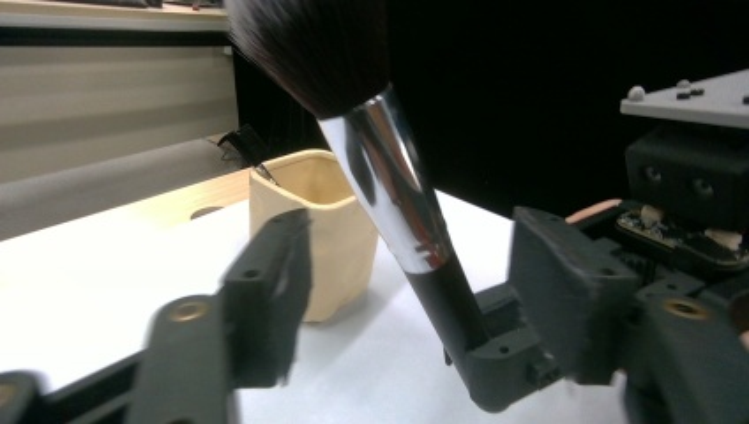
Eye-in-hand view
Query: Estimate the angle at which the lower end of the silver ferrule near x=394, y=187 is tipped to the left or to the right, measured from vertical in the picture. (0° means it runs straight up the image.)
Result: right by 24 degrees
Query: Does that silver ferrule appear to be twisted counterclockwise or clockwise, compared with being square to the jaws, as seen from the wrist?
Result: CCW
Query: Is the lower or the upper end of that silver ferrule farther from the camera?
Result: lower
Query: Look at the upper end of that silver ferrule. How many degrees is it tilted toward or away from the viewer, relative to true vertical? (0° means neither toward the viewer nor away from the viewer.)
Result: toward by 6 degrees
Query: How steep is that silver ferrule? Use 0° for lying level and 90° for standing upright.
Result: 58 degrees
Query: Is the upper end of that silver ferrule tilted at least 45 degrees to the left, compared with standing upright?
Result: no
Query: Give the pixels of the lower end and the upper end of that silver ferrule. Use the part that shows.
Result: x=432, y=270 and x=356, y=102
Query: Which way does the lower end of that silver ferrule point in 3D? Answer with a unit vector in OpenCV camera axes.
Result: x=0.39, y=0.79, z=0.47
